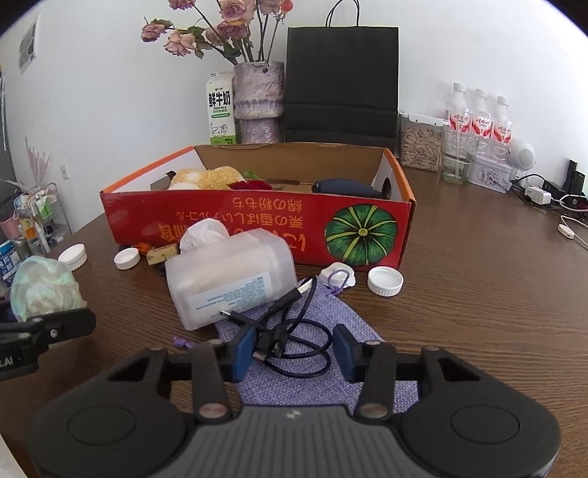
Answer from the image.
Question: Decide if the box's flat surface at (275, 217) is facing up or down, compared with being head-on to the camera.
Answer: down

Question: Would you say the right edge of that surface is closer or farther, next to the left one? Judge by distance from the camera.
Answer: closer

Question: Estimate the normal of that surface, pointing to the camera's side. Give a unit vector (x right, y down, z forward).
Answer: (-0.21, 0.52, -0.83)

